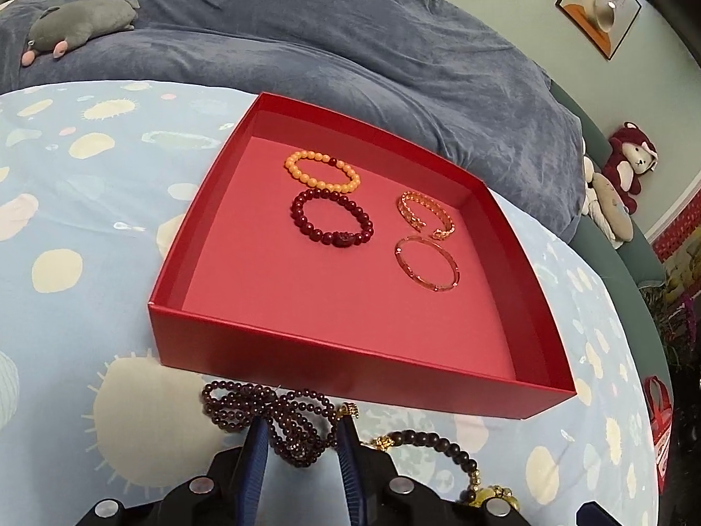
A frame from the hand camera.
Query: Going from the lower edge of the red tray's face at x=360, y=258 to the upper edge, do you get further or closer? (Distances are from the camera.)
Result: further
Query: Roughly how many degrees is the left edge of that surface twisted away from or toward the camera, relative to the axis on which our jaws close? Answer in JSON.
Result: {"direction": "toward", "degrees": 16}
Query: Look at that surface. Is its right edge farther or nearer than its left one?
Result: farther
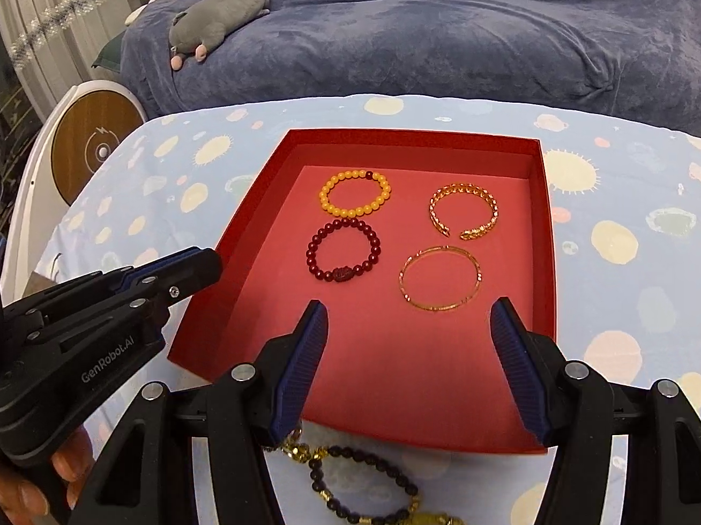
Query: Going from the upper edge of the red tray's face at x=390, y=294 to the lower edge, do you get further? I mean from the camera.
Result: no
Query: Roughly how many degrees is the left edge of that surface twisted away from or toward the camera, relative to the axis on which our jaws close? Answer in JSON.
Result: {"direction": "away", "degrees": 6}
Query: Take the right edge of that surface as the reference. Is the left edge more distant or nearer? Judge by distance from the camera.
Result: more distant
